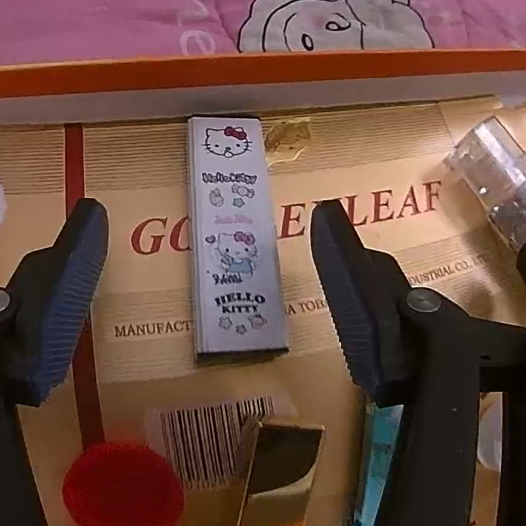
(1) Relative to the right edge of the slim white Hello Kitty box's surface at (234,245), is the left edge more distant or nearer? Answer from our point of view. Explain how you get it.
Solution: Normal (right, down, forward): [0.27, -0.31, -0.91]
Result: nearer
